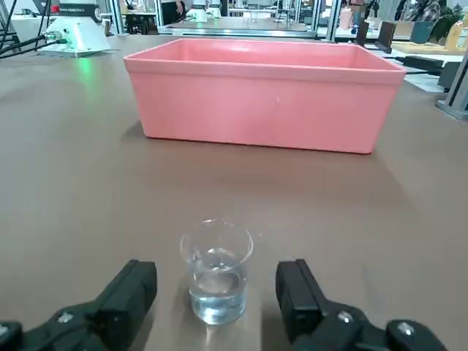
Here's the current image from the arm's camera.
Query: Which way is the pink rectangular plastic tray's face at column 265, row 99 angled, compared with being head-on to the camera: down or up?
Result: Down.
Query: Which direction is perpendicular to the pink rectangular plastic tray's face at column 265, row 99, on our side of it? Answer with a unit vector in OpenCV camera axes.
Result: (-0.14, 0.59, -0.80)
